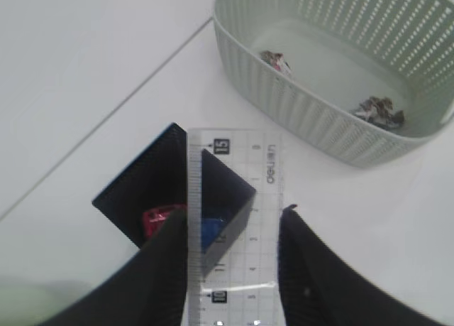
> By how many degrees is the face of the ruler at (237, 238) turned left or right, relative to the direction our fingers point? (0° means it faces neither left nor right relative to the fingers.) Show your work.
Normal (right, down, forward): x=0.10, y=0.25, z=-0.96
Fingers: x=0.01, y=-0.41, z=0.91
Result: right by 6°
